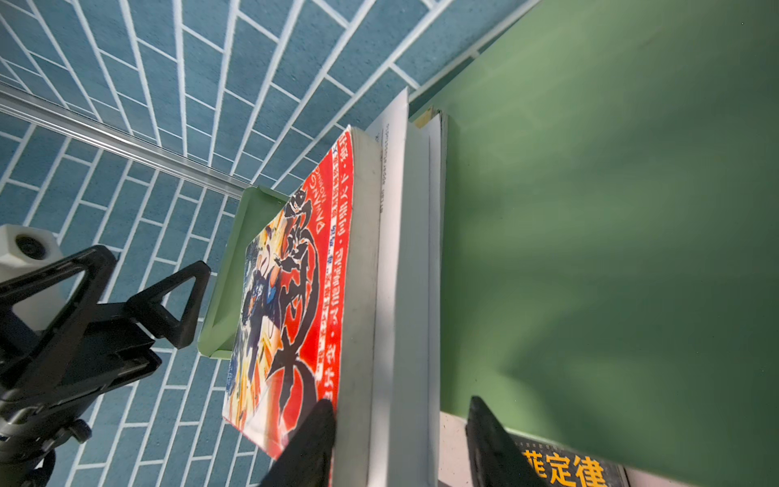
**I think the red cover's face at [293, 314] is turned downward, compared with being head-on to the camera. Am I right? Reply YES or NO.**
NO

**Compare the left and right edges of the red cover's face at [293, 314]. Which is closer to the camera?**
the right edge

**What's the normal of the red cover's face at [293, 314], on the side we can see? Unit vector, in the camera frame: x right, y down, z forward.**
[-0.77, -0.24, -0.59]

